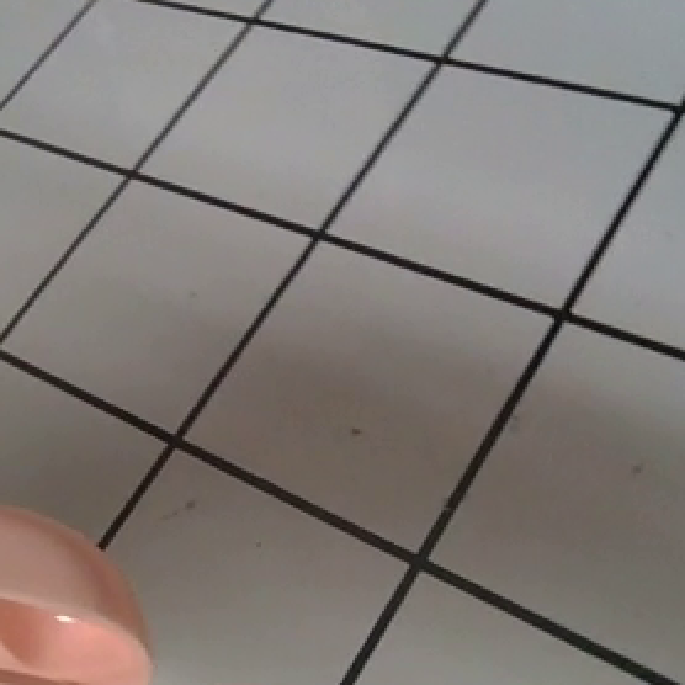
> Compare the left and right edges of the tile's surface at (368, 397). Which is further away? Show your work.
Normal (right, down, forward): [-0.20, -0.55, -0.81]
Result: Left
